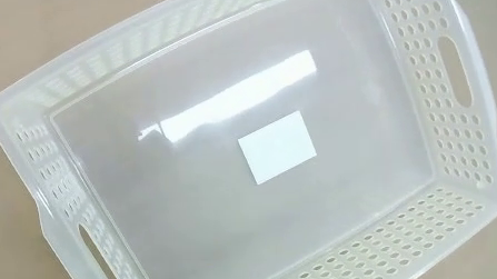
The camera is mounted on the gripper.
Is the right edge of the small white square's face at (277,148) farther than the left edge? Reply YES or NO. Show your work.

Normal (right, down, forward): [0.29, 0.07, -0.95]
Result: YES

